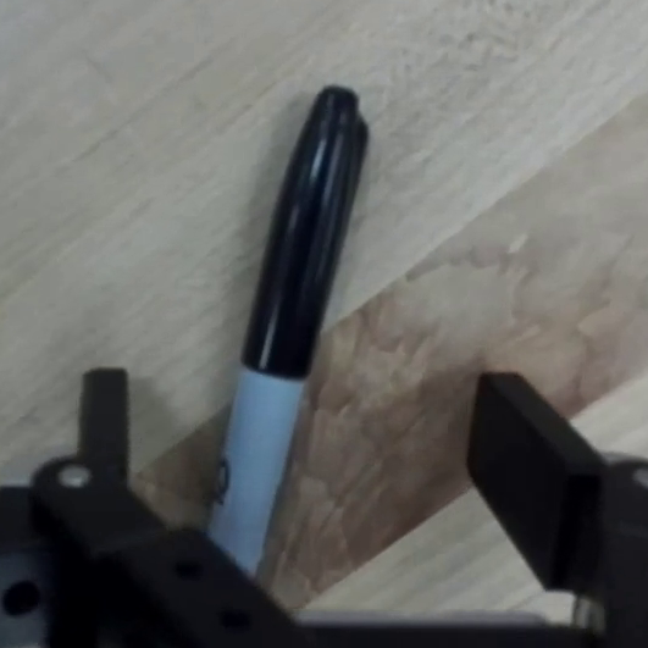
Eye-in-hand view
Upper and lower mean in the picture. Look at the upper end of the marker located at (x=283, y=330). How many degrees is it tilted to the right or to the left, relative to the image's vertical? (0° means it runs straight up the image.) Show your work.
Ends: upper (x=342, y=87); lower (x=227, y=567)
Result: Right by 13 deg
